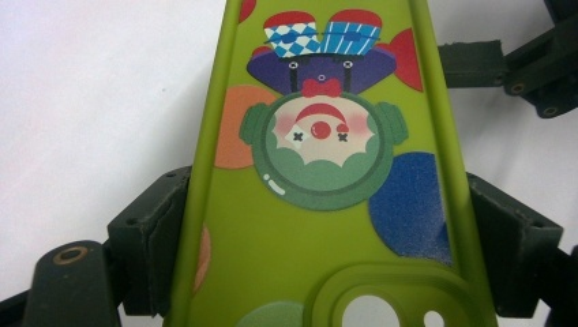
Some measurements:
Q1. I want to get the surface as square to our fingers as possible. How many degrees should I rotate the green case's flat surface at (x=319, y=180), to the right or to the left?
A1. turn it 6° to the right

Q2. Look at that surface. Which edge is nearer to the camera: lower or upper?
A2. the lower edge

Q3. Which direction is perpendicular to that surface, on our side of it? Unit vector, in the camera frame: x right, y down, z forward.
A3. x=-0.08, y=-0.40, z=-0.91

